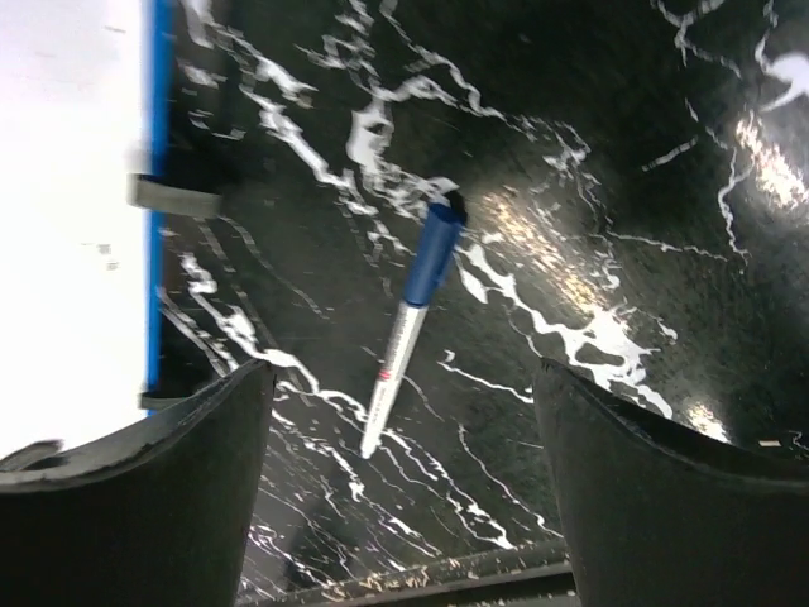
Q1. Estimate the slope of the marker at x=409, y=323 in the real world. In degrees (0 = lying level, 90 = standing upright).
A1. 3°

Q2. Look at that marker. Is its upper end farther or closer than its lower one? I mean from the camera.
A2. closer

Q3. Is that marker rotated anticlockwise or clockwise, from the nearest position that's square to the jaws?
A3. clockwise

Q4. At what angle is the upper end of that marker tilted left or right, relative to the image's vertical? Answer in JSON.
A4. {"direction": "right", "degrees": 19}

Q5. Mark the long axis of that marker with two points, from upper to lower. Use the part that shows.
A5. x=454, y=191 and x=363, y=457

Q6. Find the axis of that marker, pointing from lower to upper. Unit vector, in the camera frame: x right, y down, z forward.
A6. [0.22, -0.70, -0.68]

